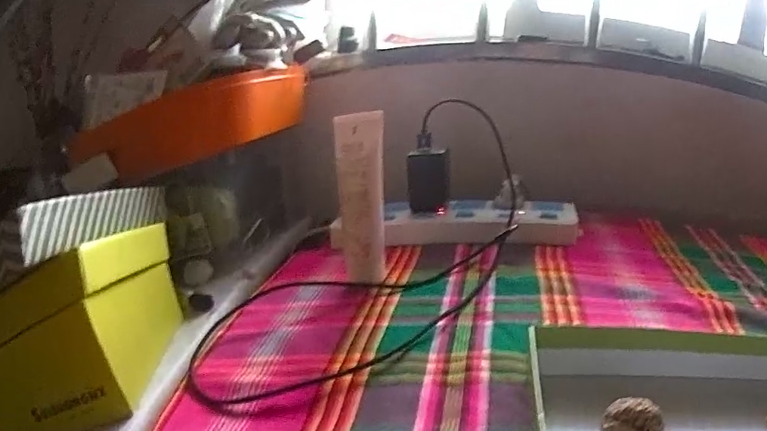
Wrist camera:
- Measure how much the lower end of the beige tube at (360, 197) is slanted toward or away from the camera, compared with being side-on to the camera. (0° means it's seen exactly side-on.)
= away by 9°
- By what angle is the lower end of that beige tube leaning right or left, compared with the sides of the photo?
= right by 2°
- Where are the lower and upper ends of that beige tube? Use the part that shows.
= (365, 283) and (359, 113)
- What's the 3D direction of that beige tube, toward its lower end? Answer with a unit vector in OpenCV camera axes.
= [0.07, 0.98, 0.20]
